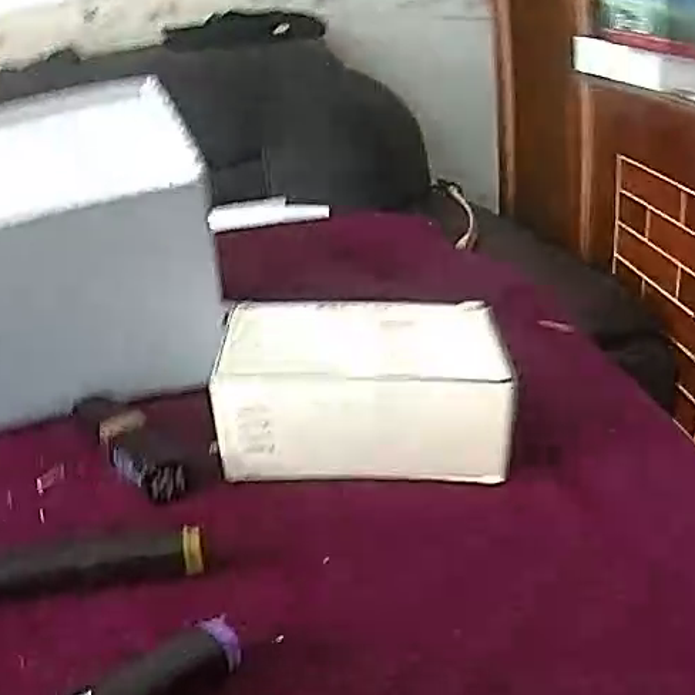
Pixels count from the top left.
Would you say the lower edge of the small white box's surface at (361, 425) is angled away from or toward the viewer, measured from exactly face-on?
away
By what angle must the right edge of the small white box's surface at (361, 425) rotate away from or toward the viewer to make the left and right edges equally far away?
turn it 1 degree toward the viewer
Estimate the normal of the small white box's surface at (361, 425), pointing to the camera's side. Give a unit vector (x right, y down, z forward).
(0.00, 0.33, -0.94)
